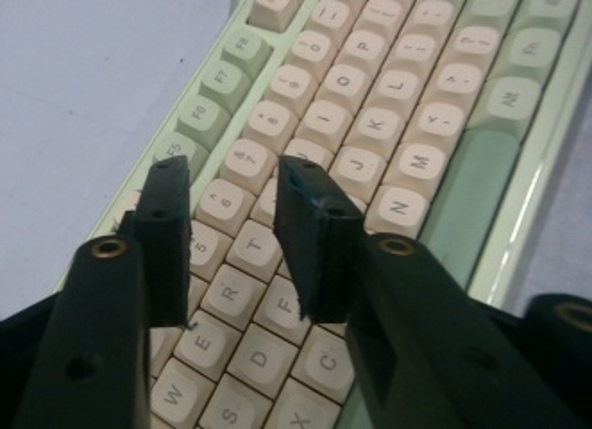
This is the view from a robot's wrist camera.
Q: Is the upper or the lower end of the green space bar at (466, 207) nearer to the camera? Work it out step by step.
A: Ends: upper (490, 130); lower (443, 280)
Axis, lower to upper (right, down, forward): (0.37, -0.87, 0.33)
Result: lower
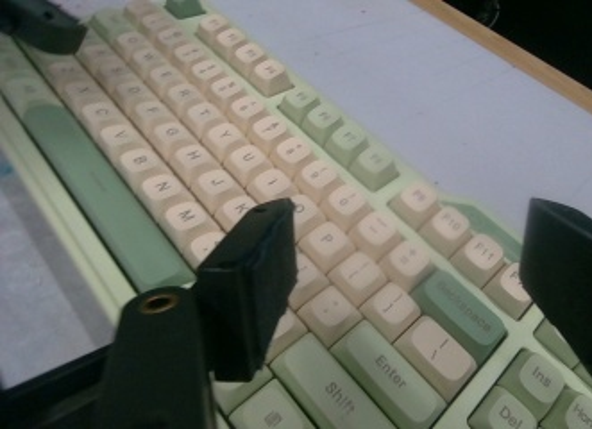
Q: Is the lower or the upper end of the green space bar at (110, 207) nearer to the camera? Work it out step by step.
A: Ends: upper (36, 105); lower (172, 294)
Axis, lower to upper (right, down, forward): (-0.61, -0.64, 0.47)
Result: lower
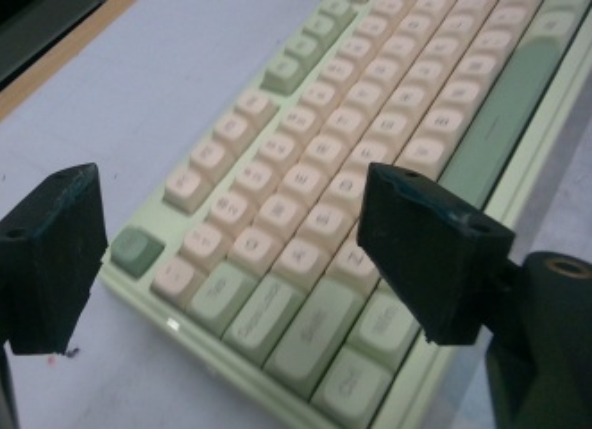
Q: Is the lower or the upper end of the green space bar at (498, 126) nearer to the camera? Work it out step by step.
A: Ends: upper (551, 39); lower (456, 198)
Axis, lower to upper (right, down, forward): (0.54, -0.73, 0.42)
Result: lower
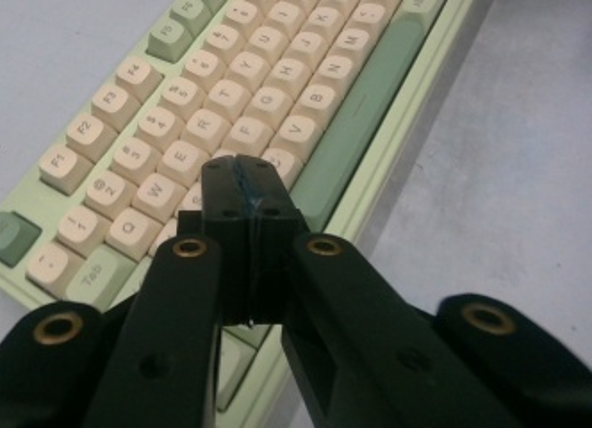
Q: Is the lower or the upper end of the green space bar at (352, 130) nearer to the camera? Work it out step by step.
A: Ends: upper (415, 20); lower (299, 222)
Axis, lower to upper (right, down, forward): (0.46, -0.80, 0.39)
Result: lower
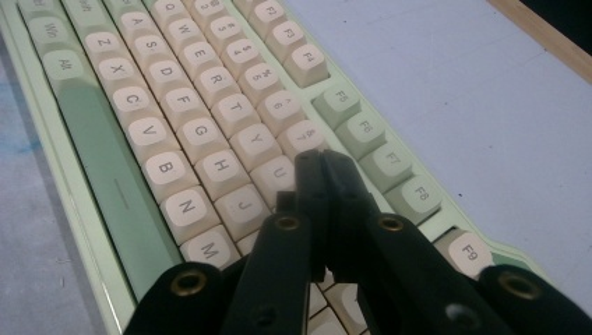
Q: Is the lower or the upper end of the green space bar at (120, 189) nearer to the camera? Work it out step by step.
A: Ends: upper (74, 84); lower (163, 286)
Axis, lower to upper (right, down, forward): (-0.54, -0.78, 0.32)
Result: lower
